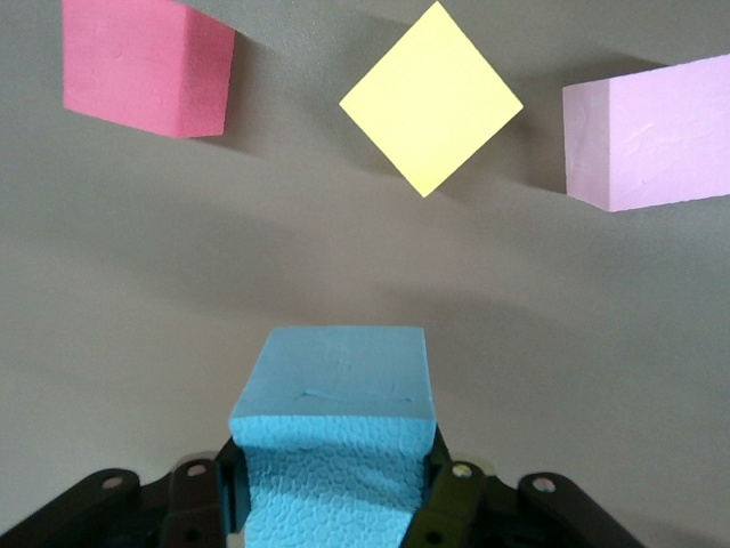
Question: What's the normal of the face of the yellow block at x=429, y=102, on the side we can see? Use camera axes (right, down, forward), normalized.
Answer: [-0.07, 0.33, -0.94]

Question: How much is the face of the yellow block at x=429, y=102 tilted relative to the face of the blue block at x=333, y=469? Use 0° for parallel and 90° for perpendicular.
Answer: 5 degrees

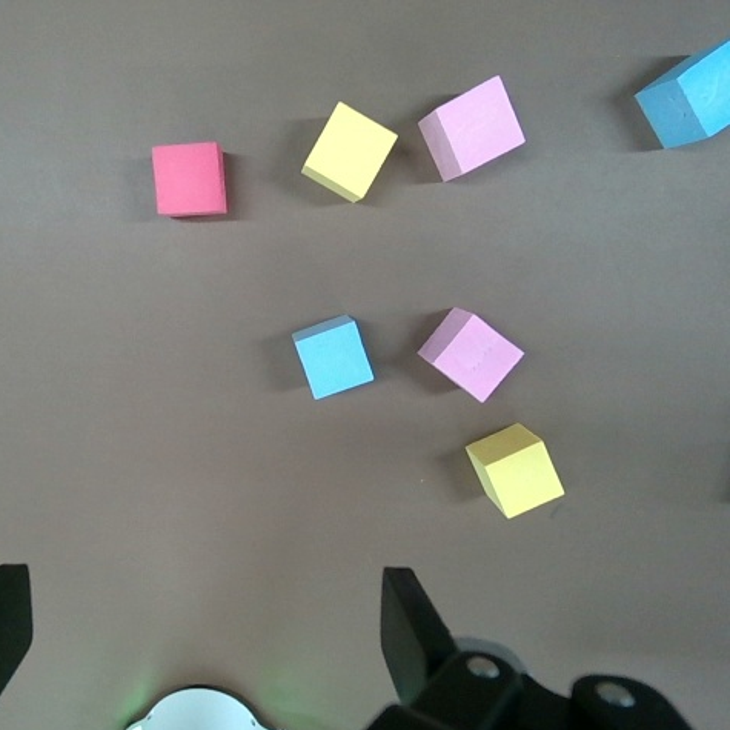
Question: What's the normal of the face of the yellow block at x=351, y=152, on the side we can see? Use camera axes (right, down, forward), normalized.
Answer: [0.17, 0.20, -0.96]

